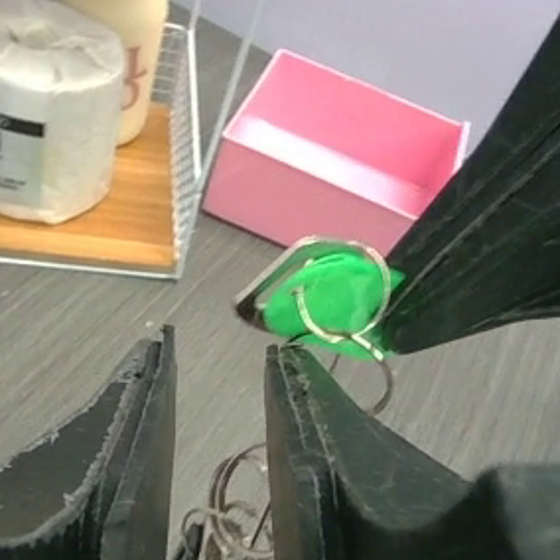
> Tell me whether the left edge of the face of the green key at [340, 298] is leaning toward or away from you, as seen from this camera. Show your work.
Normal (right, down, forward): (0.42, 0.54, -0.73)
Result: Toward
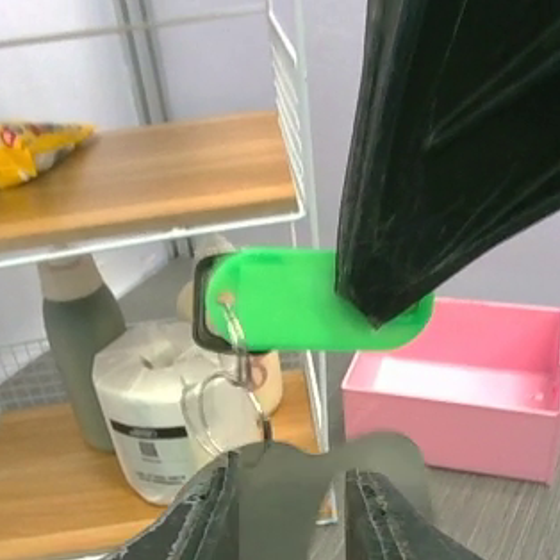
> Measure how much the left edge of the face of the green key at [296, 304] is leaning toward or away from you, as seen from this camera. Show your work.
Normal (right, down, forward): (0.13, 0.26, -0.96)
Result: Toward by 9°
